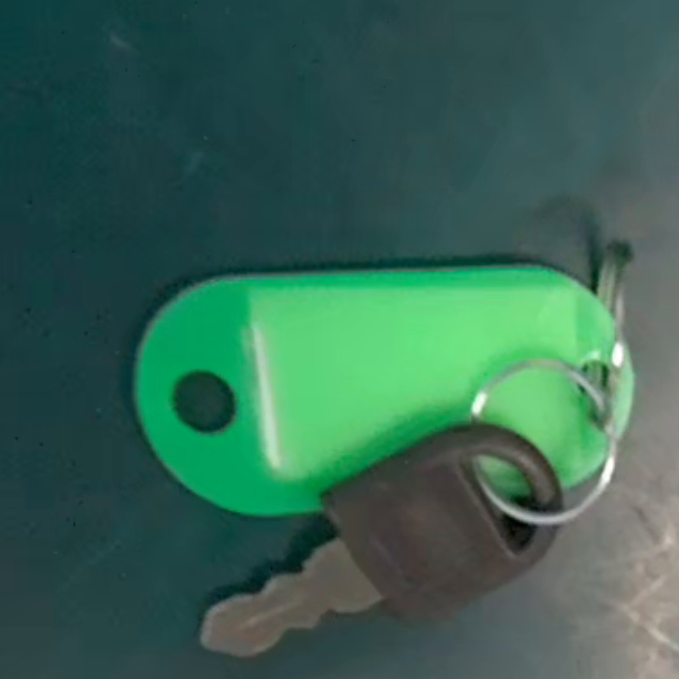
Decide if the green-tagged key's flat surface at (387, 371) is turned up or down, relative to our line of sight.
Down.
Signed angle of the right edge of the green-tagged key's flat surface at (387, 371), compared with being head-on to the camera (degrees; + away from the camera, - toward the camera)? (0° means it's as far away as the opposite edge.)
-2
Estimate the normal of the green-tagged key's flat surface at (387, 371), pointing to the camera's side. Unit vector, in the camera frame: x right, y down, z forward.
(-0.08, 0.18, -0.98)
